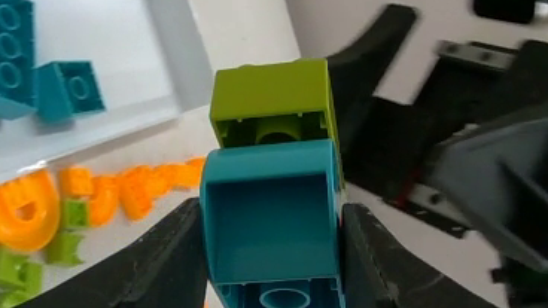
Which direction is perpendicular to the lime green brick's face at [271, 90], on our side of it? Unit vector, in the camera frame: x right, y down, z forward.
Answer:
x=-0.04, y=-0.65, z=-0.76
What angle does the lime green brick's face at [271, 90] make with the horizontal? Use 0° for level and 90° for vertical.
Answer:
66°
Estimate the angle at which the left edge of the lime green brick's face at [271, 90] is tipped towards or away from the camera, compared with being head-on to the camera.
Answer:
away from the camera by 4°
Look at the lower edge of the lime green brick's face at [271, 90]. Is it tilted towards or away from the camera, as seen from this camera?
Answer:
towards the camera
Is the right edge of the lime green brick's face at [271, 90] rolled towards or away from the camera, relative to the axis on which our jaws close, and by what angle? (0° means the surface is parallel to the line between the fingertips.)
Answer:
0°
